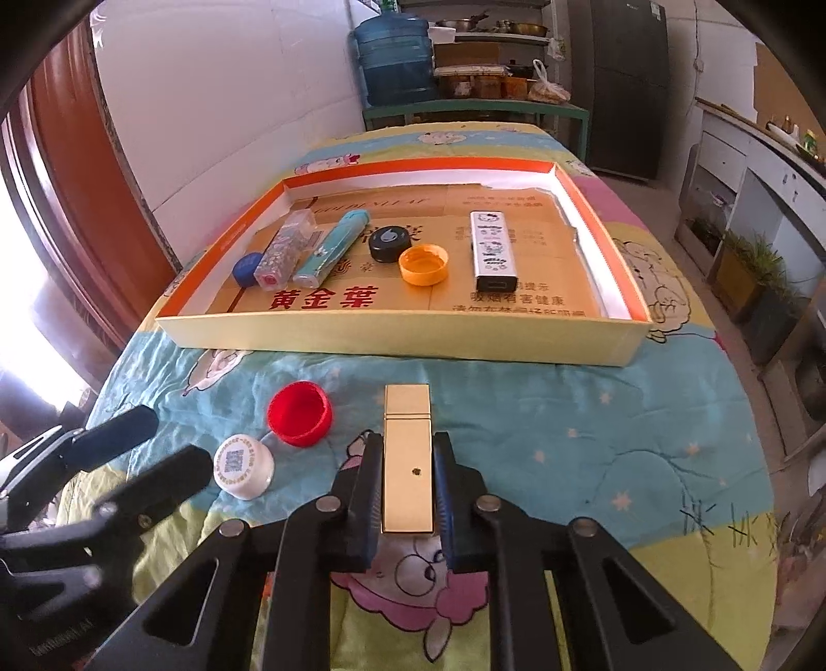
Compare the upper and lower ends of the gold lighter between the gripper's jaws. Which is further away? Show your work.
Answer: Ends: upper (x=409, y=383); lower (x=406, y=534)
Axis, lower to upper (right, down, forward): [0.01, -0.77, 0.64]
Result: Upper.
